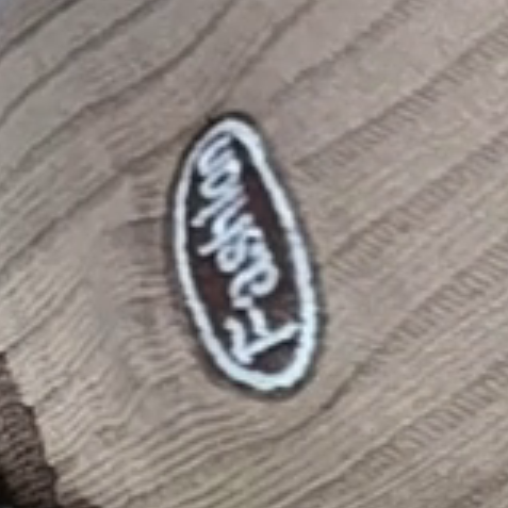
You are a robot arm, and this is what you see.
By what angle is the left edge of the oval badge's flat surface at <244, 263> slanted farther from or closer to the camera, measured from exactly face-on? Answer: farther by 29°
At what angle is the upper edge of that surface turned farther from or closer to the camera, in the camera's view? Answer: farther by 6°
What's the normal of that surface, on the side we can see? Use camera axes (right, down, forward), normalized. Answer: [-0.48, -0.10, -0.87]
